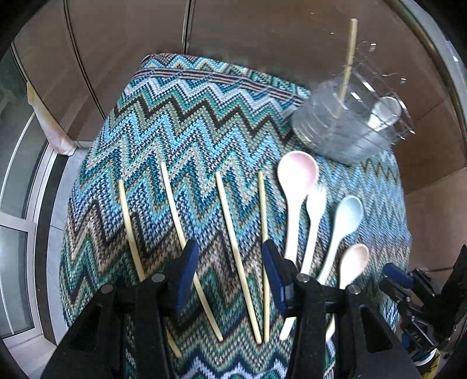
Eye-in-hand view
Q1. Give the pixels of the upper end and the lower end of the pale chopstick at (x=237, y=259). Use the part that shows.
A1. (x=216, y=172) and (x=260, y=343)

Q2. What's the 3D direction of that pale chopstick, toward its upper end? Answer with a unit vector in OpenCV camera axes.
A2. [-0.24, -0.94, 0.26]

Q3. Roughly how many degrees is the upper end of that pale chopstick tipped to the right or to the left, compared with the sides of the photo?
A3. left by 14°

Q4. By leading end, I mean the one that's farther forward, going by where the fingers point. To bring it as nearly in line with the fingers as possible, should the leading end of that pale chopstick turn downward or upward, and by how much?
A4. turn it down by 61°

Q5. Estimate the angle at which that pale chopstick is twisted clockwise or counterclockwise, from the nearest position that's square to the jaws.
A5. CCW by 16°

